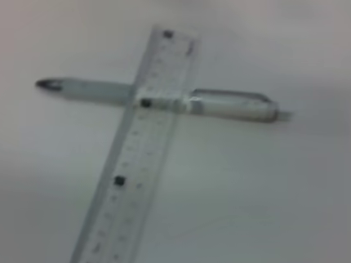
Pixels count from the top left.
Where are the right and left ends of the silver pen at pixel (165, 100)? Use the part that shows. (291, 113) and (36, 85)
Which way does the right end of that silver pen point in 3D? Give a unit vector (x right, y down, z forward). (0.99, 0.10, -0.03)
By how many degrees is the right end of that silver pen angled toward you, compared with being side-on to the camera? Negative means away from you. 3
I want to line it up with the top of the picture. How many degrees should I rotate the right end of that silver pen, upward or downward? Turn it 6° up.
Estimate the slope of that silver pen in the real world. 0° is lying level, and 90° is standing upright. 2°.
